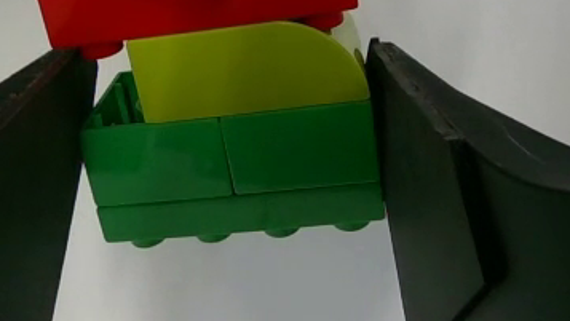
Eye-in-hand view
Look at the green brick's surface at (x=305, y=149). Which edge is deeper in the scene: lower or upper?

The lower edge

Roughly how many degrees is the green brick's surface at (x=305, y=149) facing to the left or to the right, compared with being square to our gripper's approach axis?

3° to the left

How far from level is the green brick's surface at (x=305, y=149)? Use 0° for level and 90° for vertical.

8°

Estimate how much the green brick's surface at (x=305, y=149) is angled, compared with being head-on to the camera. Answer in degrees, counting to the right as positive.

2

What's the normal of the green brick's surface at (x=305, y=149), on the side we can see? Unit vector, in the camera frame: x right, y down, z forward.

[0.00, 0.53, -0.85]

